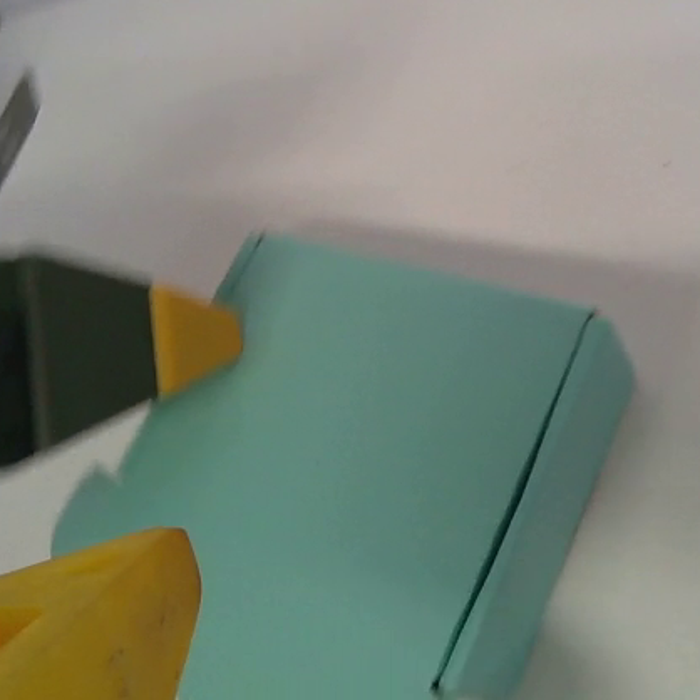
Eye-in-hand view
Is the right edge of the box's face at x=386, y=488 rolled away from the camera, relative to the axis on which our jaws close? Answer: No.
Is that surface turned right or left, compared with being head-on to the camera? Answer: Left.
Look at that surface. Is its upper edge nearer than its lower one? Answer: No.
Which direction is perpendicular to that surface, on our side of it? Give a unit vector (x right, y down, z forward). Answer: [-0.44, -0.34, -0.83]
